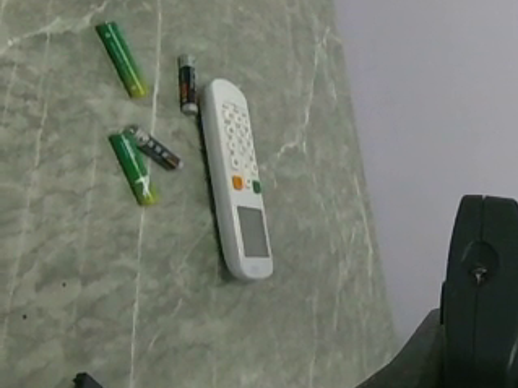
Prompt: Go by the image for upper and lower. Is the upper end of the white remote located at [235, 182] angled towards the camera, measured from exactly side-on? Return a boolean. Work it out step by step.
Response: Ends: upper [218, 80]; lower [251, 280]
Axis, lower to upper (right, down, forward): (-0.14, -0.98, 0.14)
Result: false

